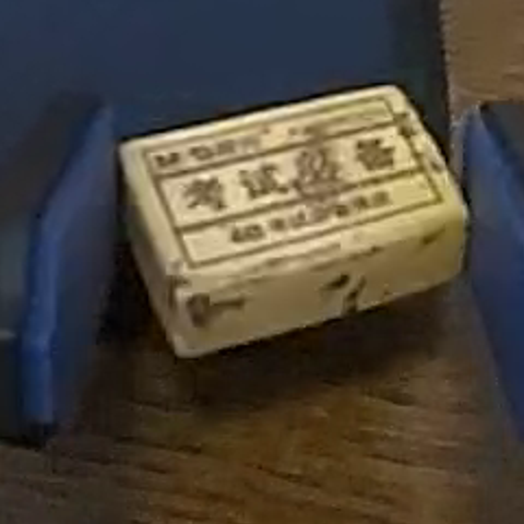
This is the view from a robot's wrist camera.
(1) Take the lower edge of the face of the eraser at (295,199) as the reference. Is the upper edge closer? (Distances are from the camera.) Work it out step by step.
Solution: Normal (right, down, forward): x=0.03, y=-0.60, z=-0.80
Result: nope
